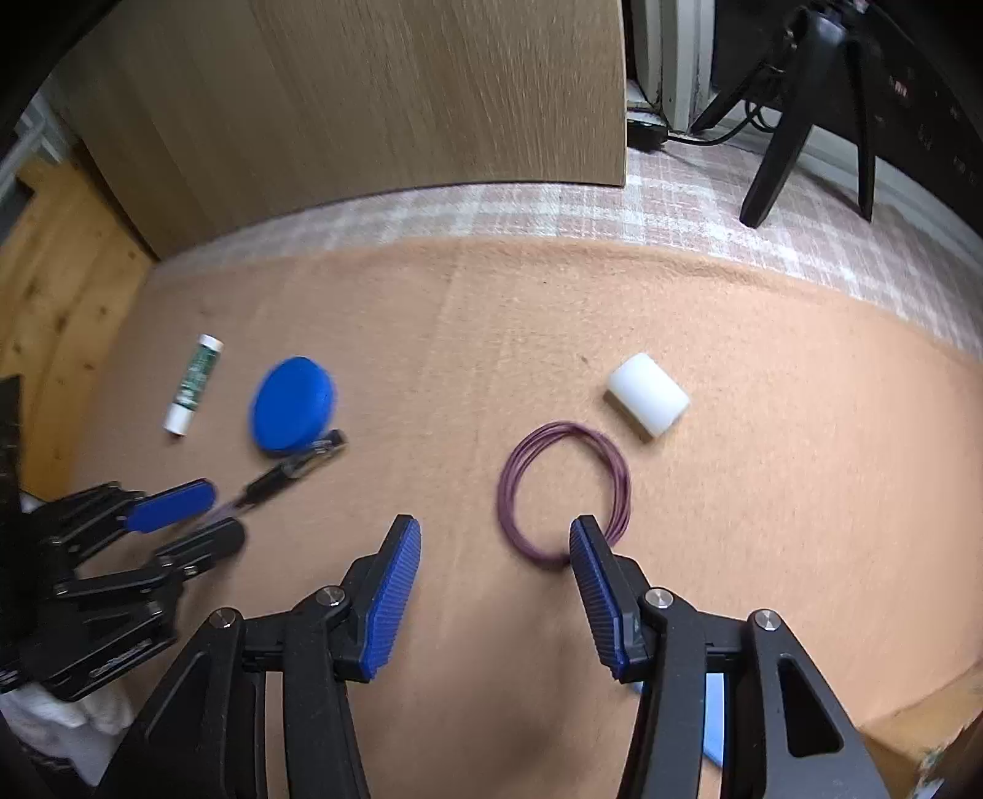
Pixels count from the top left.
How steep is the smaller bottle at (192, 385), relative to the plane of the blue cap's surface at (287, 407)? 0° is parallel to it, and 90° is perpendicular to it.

0 degrees

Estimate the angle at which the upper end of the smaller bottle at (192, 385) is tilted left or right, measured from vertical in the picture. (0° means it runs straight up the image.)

22 degrees right

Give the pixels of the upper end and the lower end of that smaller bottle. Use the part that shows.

(213, 337) and (174, 434)

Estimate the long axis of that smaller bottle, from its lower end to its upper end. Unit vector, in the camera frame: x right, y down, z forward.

[0.30, -0.91, 0.28]

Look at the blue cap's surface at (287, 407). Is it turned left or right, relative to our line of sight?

left

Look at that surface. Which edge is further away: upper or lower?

the upper edge

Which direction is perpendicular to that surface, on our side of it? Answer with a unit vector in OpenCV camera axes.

[-0.20, -0.36, -0.91]

